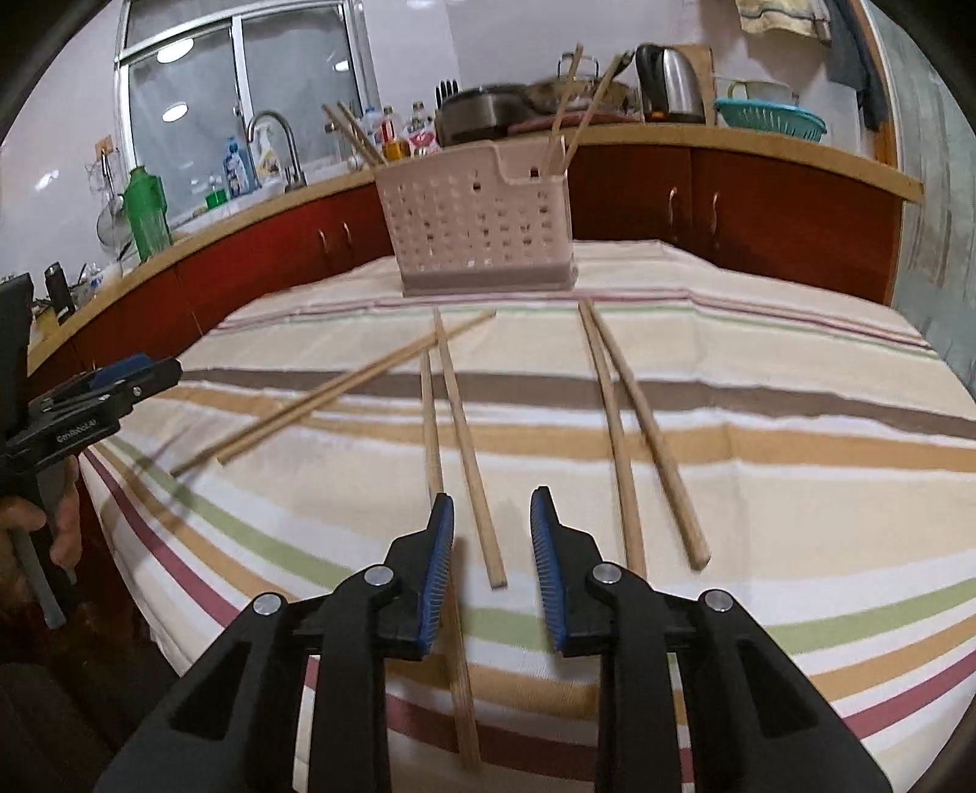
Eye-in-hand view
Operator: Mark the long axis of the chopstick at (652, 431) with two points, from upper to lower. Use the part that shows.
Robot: (587, 298) and (702, 569)
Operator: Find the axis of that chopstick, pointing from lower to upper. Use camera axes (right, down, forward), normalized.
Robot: [0.03, -0.60, 0.80]
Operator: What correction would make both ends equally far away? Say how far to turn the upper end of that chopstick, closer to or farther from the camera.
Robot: turn it 52° closer to the camera
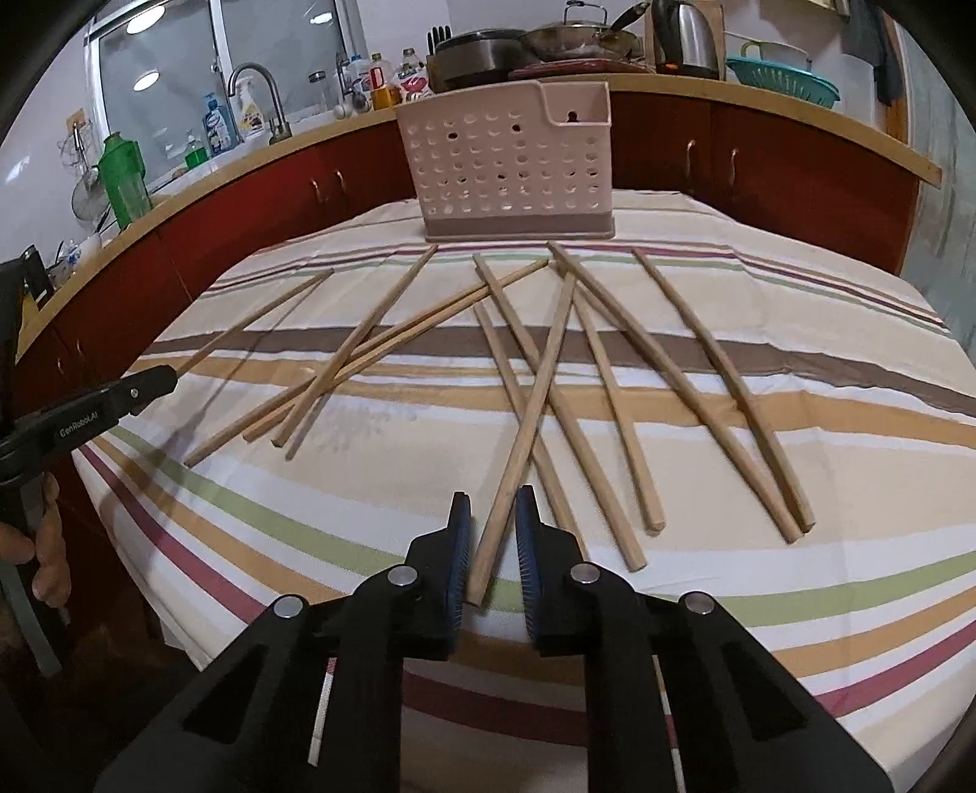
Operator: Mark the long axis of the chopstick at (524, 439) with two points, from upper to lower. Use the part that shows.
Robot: (574, 273) and (469, 603)
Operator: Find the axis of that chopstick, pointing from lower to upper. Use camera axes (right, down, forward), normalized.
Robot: [0.31, -0.72, 0.62]
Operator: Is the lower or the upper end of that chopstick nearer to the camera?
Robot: the lower end
